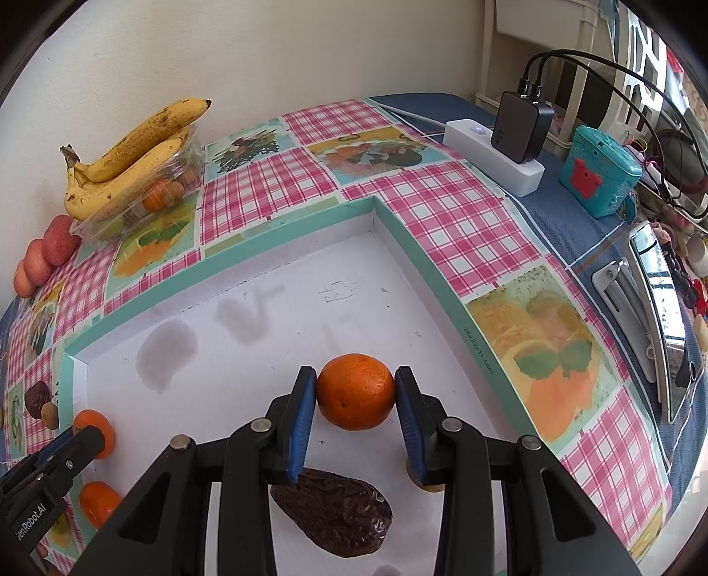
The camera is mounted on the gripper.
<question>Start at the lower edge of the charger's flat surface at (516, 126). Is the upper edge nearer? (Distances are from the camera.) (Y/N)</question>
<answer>Y</answer>
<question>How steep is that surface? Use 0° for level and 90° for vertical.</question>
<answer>89 deg.</answer>
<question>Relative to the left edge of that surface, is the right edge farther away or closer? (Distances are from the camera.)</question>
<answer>Closer.</answer>
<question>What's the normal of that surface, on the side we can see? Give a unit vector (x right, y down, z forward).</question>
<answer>[-0.80, 0.53, -0.27]</answer>
